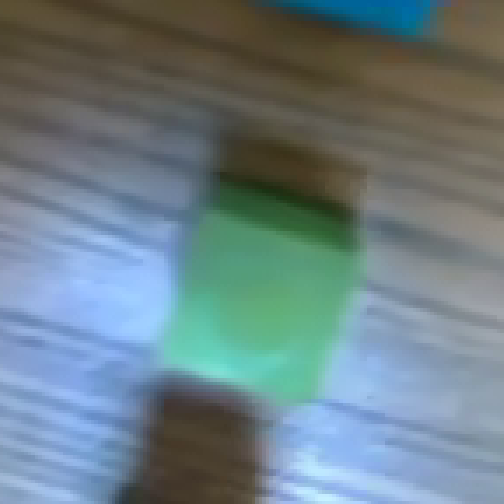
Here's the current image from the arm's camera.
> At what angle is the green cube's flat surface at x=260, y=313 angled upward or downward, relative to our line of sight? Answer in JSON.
{"direction": "down", "degrees": 16}
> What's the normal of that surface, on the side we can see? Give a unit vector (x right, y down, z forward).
(0.00, 0.22, -0.97)
